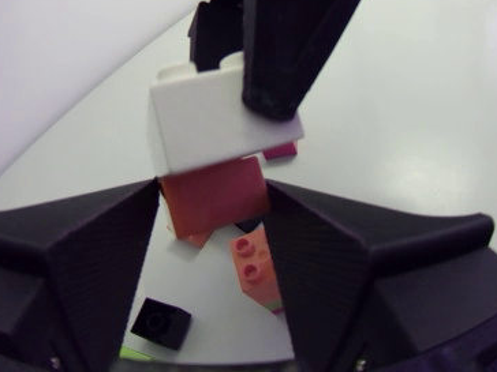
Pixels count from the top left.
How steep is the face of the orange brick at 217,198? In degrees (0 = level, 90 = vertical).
62 degrees
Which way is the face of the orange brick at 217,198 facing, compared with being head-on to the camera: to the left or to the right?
to the right
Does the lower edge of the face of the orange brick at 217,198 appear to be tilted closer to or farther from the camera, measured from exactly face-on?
farther from the camera
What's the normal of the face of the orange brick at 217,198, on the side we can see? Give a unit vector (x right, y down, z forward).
[0.31, 0.19, -0.93]
